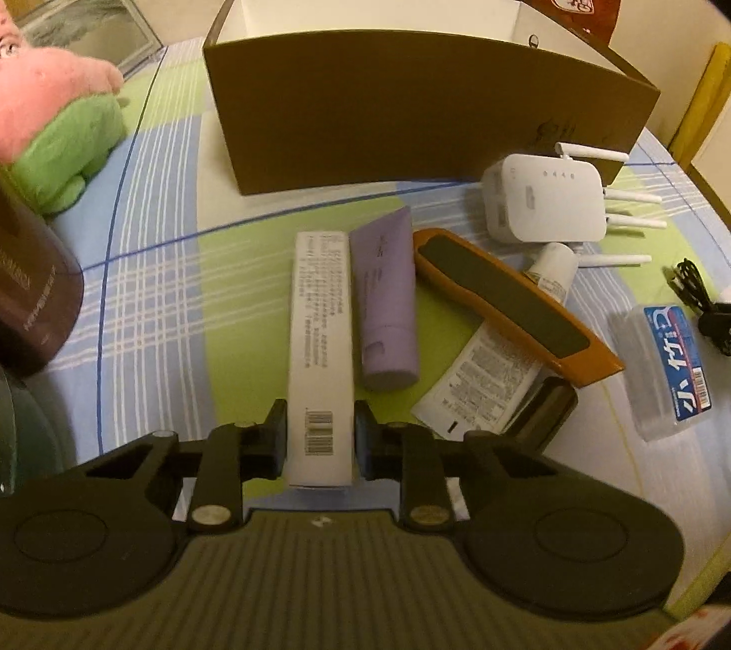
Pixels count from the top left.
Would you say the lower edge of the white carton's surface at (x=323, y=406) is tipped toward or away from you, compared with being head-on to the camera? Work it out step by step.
Normal (right, down, forward): [0.08, -0.47, -0.88]
Result: toward me
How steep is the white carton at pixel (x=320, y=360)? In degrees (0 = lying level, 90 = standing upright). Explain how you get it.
Ends: upper (x=319, y=232); lower (x=321, y=487)
Axis, lower to upper (right, down, forward): [-0.07, -0.86, 0.51]
Up: [0.06, -0.45, -0.89]
Result: 4°
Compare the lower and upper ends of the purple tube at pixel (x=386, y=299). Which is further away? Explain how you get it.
Ends: upper (x=378, y=209); lower (x=392, y=390)
Axis, lower to upper (right, down, forward): [-0.02, -0.82, 0.57]
Result: the upper end
